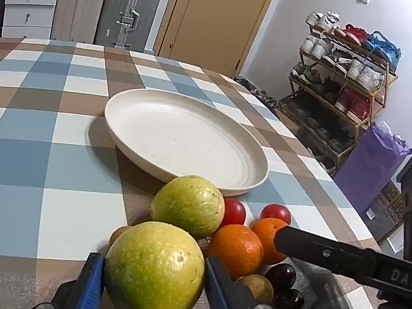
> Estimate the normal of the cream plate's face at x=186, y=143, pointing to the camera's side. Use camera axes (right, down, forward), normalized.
[0.42, -0.75, -0.52]
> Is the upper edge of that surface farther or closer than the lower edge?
Farther
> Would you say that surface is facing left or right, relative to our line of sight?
Right
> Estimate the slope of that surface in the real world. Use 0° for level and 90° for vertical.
3 degrees
